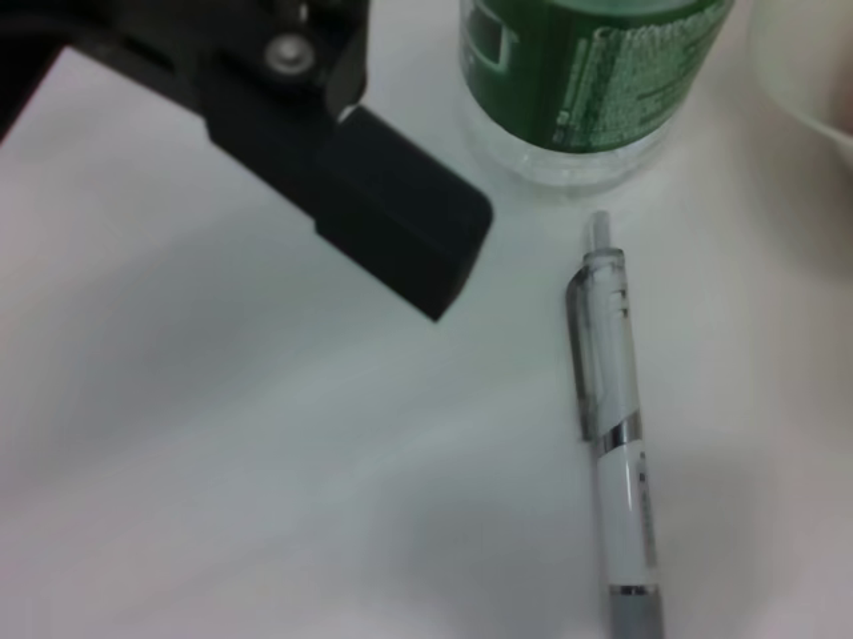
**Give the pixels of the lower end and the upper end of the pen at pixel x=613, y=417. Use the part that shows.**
x=640, y=638 and x=589, y=213

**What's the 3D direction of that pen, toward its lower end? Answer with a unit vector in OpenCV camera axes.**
(0.06, 0.97, -0.25)

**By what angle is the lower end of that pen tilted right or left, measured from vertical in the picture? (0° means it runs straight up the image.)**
Right by 7 deg

